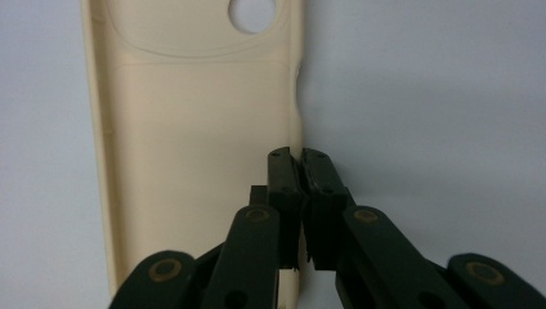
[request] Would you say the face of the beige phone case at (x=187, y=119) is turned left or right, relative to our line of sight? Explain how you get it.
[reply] Normal (right, down, forward): [-0.16, 0.21, -0.96]
Result: Left.
